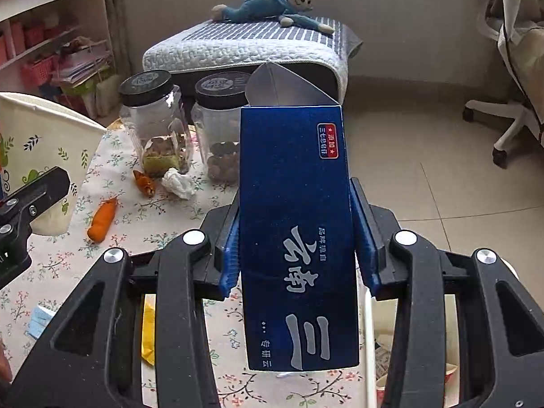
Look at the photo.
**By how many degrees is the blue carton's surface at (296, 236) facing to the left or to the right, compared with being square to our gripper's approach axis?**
Right by 4 degrees

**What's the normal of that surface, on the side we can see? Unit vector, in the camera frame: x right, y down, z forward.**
(-0.05, -0.06, -1.00)

